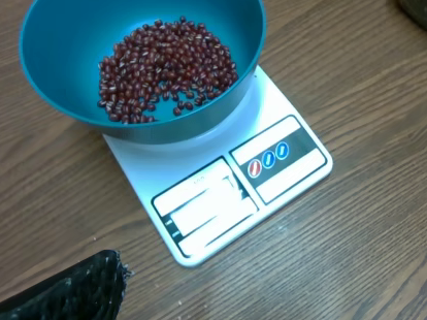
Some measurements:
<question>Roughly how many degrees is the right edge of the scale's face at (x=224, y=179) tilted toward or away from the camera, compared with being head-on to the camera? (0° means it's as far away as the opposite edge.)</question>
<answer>3° toward</answer>
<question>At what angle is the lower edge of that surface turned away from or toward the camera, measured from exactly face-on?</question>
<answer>15° toward</answer>
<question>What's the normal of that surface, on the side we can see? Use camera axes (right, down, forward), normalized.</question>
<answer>x=-0.08, y=-0.31, z=-0.95</answer>
